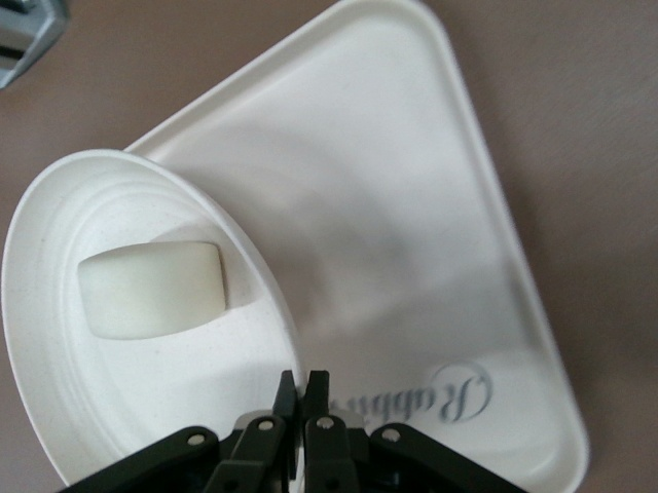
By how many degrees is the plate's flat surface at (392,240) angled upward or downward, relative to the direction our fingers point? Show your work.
Normal (right, down, forward): x=-0.42, y=0.16, z=-0.89
Fingers: x=0.00, y=-0.11, z=0.99
Result: downward by 3°
